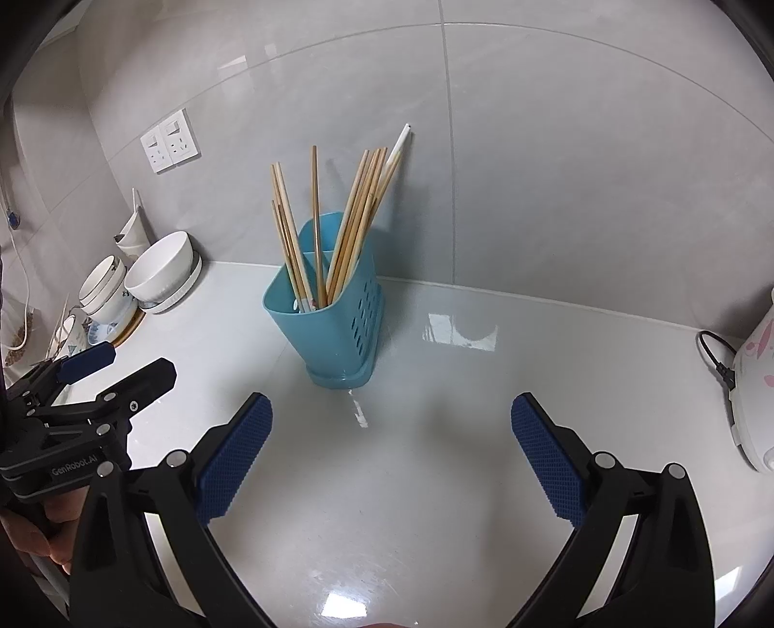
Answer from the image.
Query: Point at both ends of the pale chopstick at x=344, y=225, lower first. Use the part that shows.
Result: x=324, y=301 and x=367, y=150
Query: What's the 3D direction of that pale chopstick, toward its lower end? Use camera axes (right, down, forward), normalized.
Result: (-0.29, 0.91, 0.31)
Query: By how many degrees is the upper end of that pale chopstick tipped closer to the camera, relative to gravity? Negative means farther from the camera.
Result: -25
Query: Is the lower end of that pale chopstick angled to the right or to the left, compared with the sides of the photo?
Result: Left.
